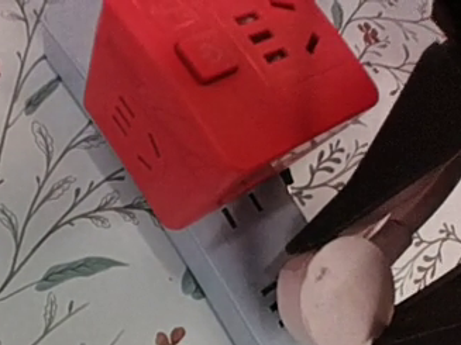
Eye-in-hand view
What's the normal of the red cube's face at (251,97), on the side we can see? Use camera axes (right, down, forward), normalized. x=0.36, y=-0.34, z=-0.87
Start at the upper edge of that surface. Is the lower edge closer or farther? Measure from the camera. closer
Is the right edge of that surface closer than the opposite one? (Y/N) N
